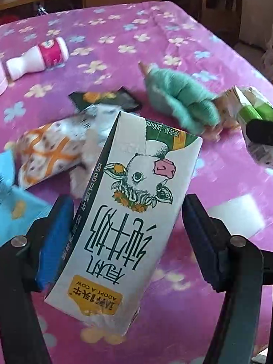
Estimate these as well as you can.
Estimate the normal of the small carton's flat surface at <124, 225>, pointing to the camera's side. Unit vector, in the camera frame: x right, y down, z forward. [-0.02, -0.11, -0.99]
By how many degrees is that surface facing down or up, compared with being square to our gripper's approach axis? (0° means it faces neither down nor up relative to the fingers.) up by 32 degrees
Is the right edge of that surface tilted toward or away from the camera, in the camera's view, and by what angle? toward by 4 degrees
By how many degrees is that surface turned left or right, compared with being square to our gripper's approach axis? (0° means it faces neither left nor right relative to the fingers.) left by 6 degrees
